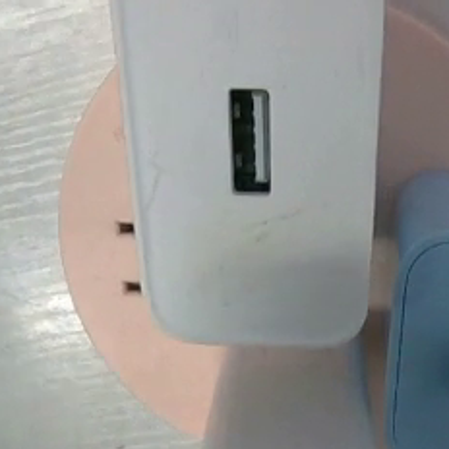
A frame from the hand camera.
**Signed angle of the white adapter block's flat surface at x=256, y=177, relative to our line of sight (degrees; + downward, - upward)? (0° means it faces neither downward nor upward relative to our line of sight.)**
12

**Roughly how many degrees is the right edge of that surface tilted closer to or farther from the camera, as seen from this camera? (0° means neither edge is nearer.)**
4 deg closer.

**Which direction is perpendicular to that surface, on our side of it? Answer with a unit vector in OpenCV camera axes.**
x=-0.11, y=0.27, z=-0.96

